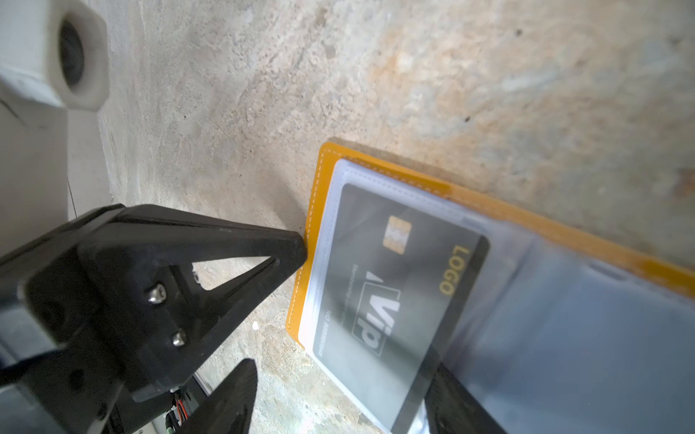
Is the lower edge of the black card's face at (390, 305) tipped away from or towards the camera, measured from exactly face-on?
away
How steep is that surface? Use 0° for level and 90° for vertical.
2 deg
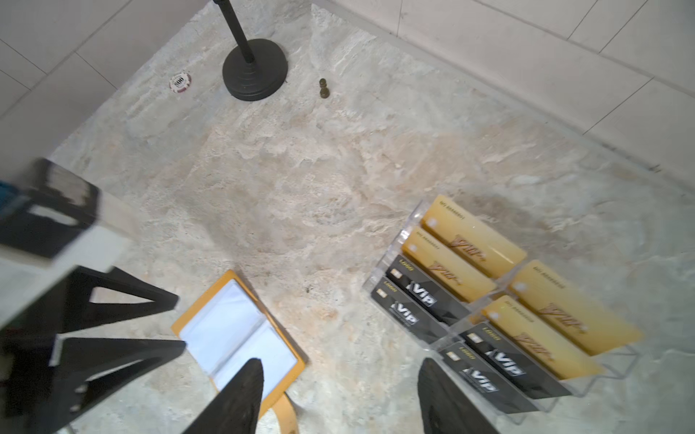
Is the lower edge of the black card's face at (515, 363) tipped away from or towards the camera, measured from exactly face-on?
away
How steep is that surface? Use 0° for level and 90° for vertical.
60 deg
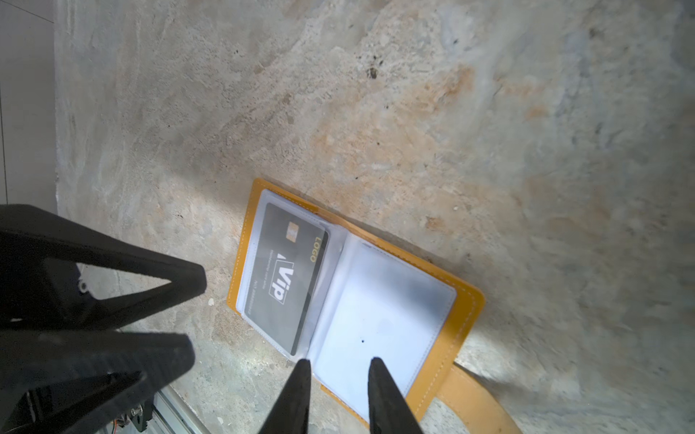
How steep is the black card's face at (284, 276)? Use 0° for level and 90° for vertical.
0 deg
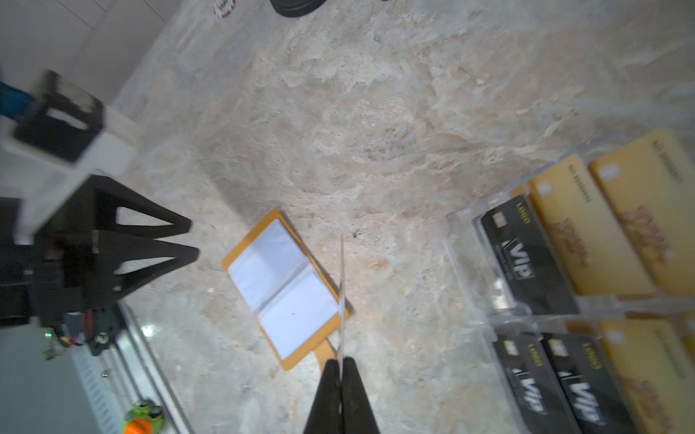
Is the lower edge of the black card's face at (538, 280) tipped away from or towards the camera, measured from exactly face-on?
away
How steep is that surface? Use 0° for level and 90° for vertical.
46 deg
